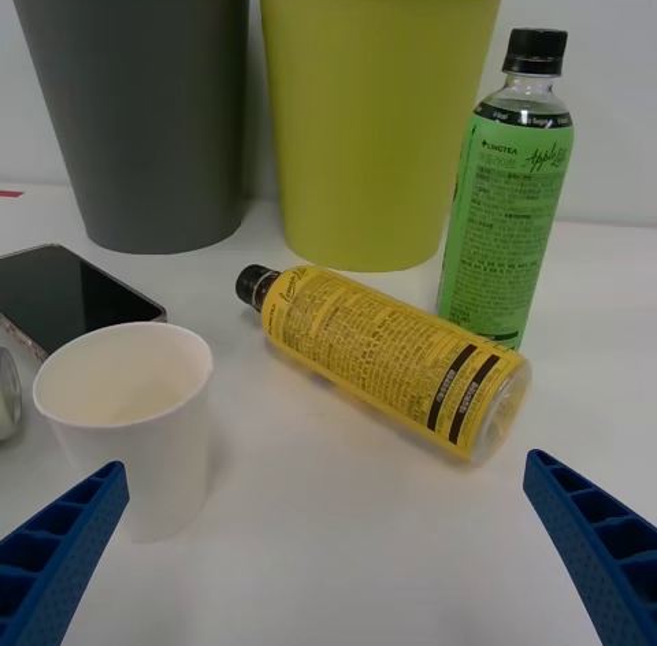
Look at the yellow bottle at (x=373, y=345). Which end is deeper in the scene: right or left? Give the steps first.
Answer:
Ends: right (x=511, y=425); left (x=243, y=268)
Axis, left to right (right, down, forward): x=0.71, y=0.42, z=-0.56
Result: The left end
